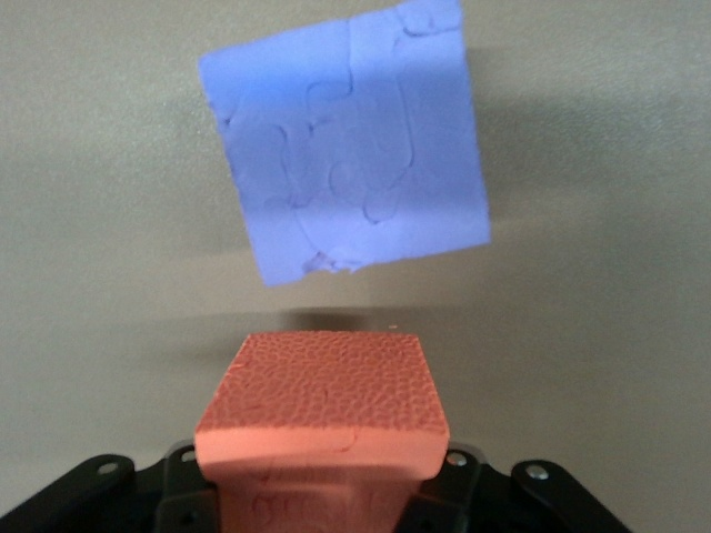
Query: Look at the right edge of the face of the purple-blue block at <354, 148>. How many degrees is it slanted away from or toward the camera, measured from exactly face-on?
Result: 0°
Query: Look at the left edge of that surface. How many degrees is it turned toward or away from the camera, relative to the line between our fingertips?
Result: Toward by 1°
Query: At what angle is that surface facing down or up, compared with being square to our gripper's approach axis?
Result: Down by 12°
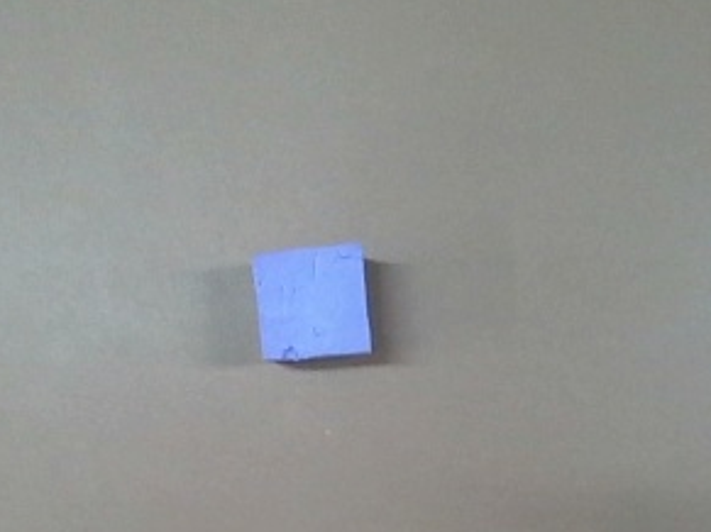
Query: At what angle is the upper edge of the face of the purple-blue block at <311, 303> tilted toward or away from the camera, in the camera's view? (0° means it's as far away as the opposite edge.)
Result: Away by 4°
